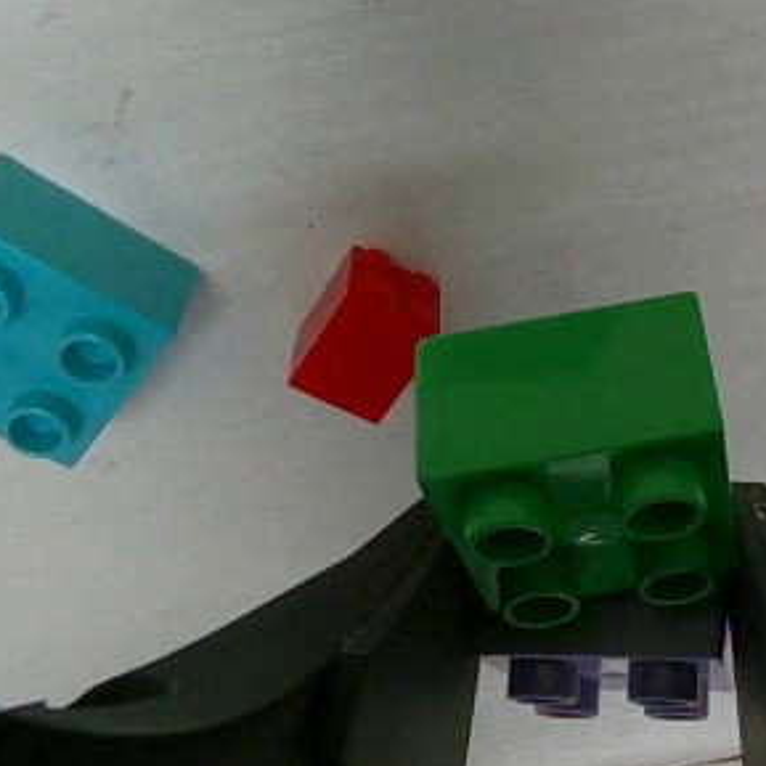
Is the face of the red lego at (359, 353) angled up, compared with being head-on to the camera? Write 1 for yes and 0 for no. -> 0
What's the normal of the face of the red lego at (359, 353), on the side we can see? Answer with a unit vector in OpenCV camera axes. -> x=-0.04, y=0.56, z=-0.83
